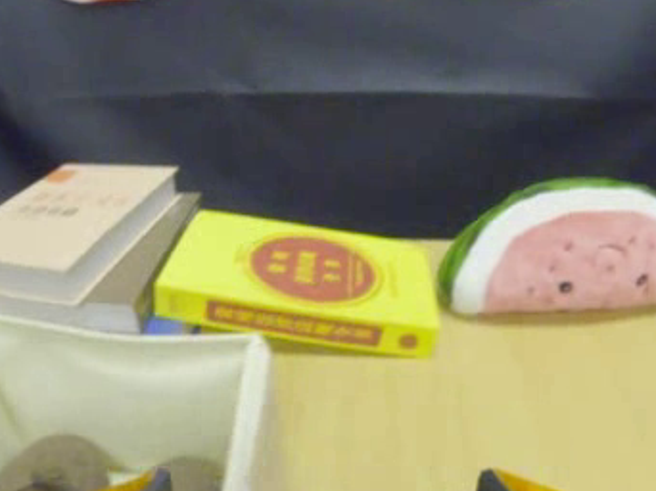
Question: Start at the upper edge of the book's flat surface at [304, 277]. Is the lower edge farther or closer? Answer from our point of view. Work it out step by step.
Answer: Normal (right, down, forward): [0.16, -0.85, -0.51]
Result: closer

